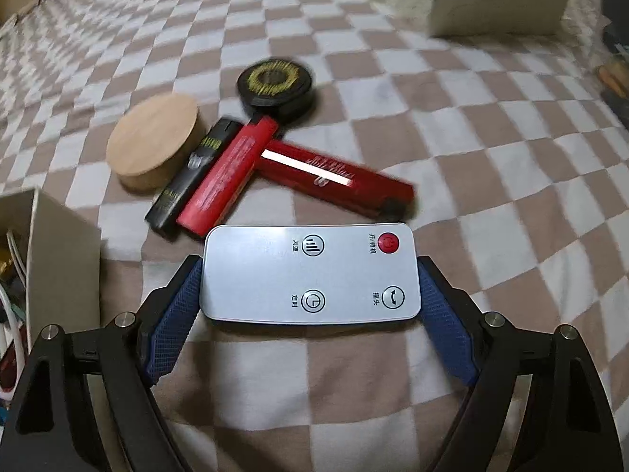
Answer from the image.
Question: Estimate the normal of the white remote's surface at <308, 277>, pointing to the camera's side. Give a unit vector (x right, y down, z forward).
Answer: [-0.01, -0.33, -0.94]

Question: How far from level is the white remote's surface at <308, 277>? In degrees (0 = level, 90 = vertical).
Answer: 6 degrees

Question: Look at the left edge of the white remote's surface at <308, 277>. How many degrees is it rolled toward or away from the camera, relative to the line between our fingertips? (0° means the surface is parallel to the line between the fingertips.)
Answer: away by 2 degrees

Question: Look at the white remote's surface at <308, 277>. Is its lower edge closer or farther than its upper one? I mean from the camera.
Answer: closer

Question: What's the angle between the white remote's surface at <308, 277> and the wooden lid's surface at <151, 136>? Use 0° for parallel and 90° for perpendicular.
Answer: 3 degrees

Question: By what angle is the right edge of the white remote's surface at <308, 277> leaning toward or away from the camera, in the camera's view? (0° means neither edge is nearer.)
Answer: toward by 2 degrees

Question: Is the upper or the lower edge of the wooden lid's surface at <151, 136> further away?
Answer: upper

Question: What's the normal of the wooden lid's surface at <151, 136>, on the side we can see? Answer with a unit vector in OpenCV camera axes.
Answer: [-0.04, -0.37, -0.93]

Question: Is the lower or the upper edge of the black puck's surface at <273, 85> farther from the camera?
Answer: upper

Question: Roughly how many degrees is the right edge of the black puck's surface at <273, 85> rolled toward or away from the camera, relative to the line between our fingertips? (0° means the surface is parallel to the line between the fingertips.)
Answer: toward by 2 degrees

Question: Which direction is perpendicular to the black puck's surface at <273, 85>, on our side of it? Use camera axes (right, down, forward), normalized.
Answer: [-0.02, -0.35, -0.94]

